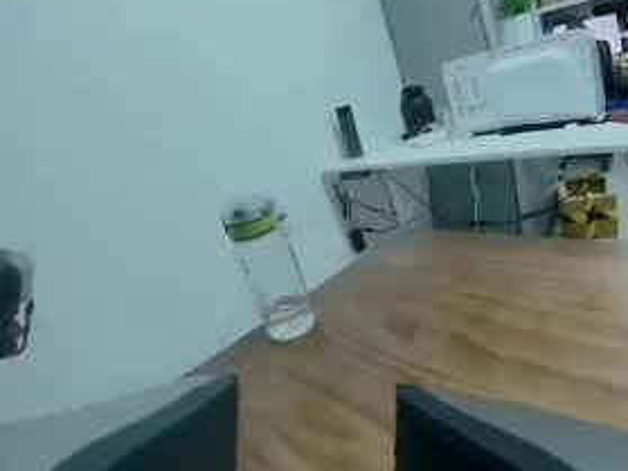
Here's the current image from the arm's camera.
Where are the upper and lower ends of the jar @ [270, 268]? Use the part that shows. [243, 197] and [299, 338]
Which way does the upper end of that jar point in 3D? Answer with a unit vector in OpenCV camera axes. [-0.27, -0.86, -0.44]
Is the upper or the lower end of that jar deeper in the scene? lower
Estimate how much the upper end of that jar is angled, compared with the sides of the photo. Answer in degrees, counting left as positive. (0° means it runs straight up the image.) 21
